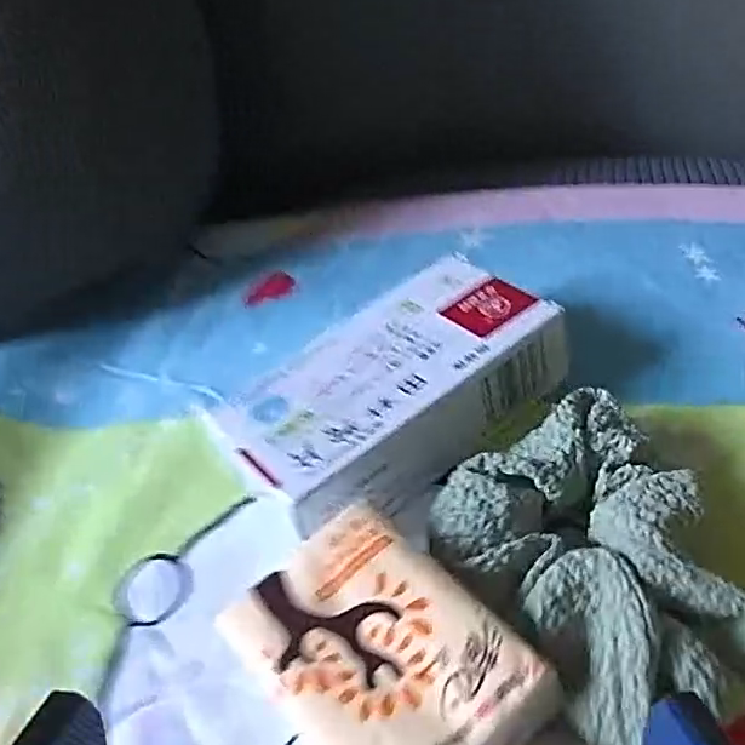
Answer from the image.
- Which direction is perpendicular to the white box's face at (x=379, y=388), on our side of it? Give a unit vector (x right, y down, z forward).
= (-0.22, -0.73, -0.64)
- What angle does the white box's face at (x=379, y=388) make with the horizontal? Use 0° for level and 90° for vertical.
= 2 degrees
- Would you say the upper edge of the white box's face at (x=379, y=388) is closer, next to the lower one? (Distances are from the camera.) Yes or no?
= no
